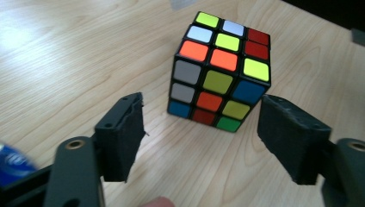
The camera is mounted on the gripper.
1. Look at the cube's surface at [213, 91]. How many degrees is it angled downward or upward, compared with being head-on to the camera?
down by 41 degrees
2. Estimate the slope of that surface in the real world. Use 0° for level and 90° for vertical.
86 degrees
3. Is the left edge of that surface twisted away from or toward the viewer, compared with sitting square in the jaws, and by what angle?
away by 15 degrees
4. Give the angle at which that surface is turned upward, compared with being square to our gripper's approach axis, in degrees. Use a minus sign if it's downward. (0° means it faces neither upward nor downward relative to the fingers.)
-29
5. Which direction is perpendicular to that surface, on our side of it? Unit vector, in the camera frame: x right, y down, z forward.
(-0.25, 0.70, -0.67)
